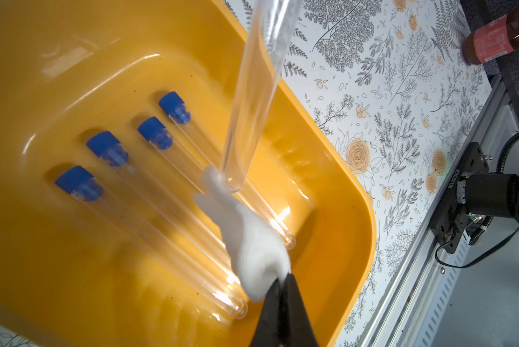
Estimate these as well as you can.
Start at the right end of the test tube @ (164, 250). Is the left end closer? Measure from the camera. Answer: Yes
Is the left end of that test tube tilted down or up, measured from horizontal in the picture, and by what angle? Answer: 39° up
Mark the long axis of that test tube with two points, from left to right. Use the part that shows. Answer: (66, 171) and (245, 315)
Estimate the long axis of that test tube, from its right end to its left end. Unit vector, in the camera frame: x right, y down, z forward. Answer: x=-0.66, y=-0.71, z=-0.23
